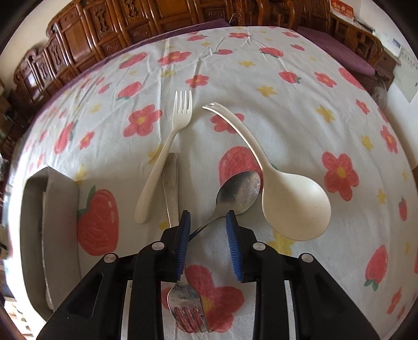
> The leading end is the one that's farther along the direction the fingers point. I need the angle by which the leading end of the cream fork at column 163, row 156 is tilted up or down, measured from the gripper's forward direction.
Up by 55 degrees.
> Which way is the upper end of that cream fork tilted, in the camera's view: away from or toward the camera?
Away from the camera.
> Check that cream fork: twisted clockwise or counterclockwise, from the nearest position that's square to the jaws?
Clockwise.
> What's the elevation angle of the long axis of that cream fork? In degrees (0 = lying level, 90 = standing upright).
0 degrees.
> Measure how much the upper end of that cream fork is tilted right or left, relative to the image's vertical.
Right by 23 degrees.
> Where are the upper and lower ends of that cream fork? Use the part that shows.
column 194, row 92 and column 138, row 222
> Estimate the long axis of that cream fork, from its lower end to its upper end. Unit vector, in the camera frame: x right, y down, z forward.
(0.27, -0.89, 0.38)
